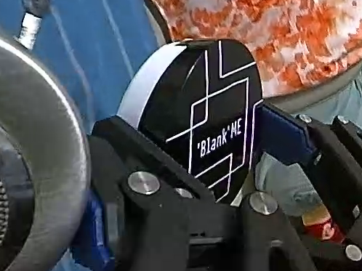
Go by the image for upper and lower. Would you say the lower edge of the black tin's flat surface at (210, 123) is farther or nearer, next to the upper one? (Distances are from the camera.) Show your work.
Normal (right, down, forward): (0.79, 0.18, -0.59)
Result: Farther
